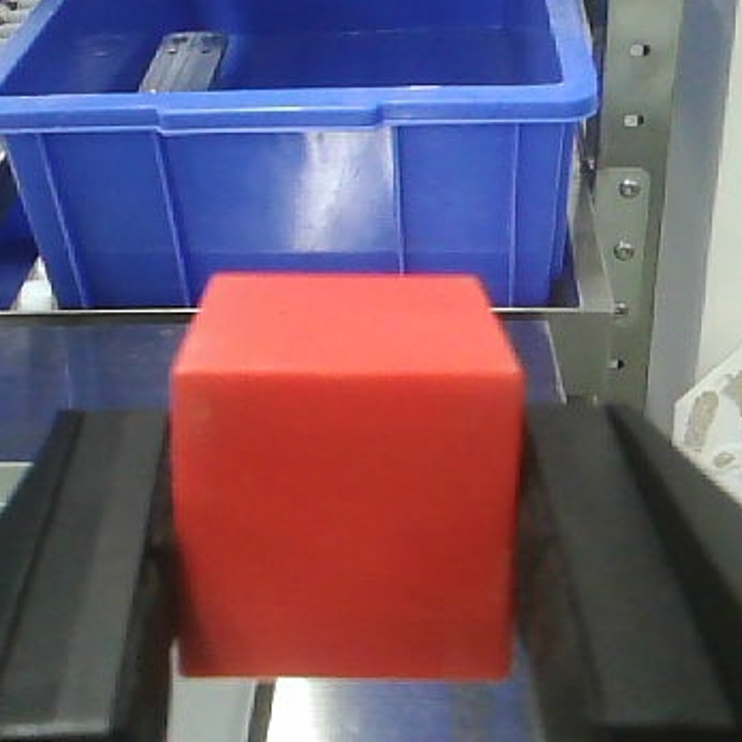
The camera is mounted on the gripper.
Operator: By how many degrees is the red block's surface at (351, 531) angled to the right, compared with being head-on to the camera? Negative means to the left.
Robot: 6
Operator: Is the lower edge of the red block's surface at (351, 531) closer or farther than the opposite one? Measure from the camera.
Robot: Farther
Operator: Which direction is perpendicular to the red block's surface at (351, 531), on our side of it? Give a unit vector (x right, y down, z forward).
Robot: x=0.10, y=0.54, z=-0.84
